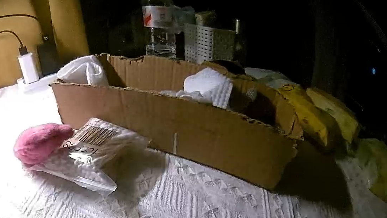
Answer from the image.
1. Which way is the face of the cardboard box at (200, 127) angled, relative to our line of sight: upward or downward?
Down.
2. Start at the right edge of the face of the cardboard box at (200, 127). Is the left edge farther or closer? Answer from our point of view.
Farther.
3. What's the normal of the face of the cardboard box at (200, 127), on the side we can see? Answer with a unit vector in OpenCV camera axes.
x=-0.22, y=0.53, z=-0.82
